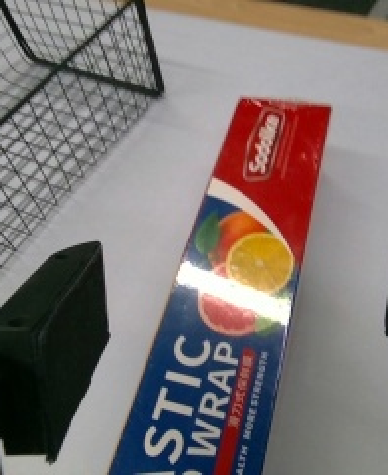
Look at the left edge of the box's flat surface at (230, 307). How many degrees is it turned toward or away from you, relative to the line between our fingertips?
6° away
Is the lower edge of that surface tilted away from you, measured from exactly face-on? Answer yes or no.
no
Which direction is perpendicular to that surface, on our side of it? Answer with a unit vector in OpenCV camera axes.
(-0.13, -0.55, -0.82)
